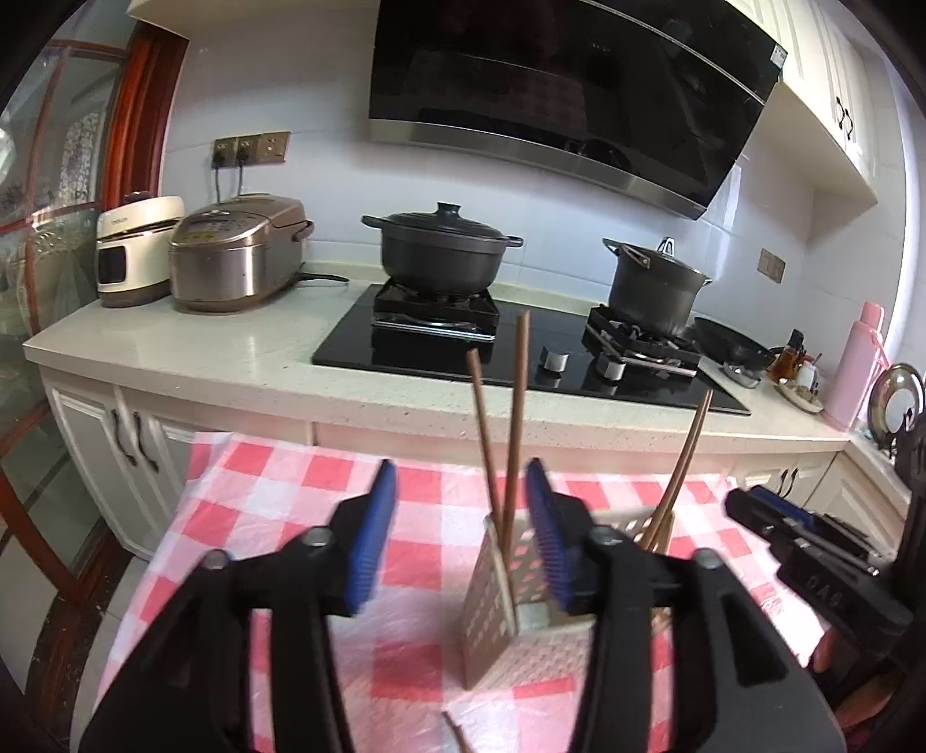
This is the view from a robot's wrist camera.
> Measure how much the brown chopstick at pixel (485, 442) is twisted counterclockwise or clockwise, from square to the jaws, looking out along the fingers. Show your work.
Ends: upper (471, 348); lower (499, 536)
Axis, lower to upper (right, down, forward): x=-0.15, y=-0.99, z=0.05
Fingers: x=-0.01, y=-0.25, z=0.97
Result: 9 deg CCW.
